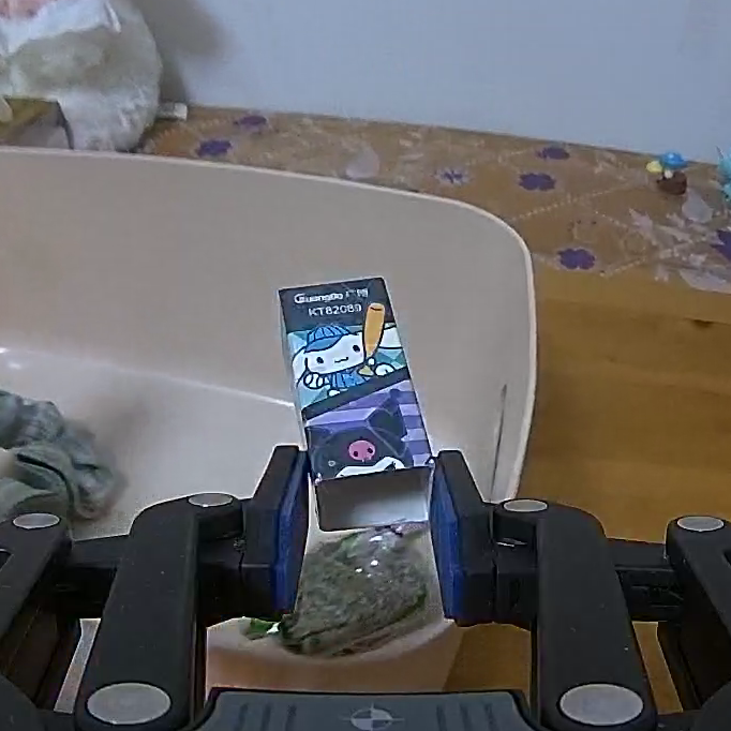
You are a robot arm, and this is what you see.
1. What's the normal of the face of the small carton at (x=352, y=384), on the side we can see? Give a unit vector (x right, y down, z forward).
(-0.04, -0.61, -0.79)
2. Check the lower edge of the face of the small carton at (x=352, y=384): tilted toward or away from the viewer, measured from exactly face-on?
Toward
